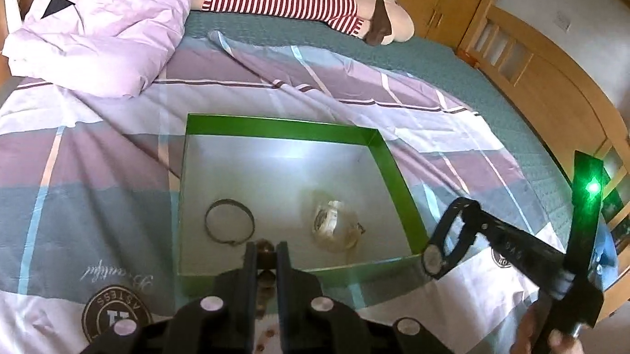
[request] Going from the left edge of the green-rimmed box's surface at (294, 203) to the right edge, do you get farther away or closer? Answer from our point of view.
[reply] Farther away
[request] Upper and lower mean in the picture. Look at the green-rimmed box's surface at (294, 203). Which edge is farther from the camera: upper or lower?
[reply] Upper
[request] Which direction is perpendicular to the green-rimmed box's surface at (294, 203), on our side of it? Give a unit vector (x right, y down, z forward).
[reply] (0.33, -0.61, -0.72)
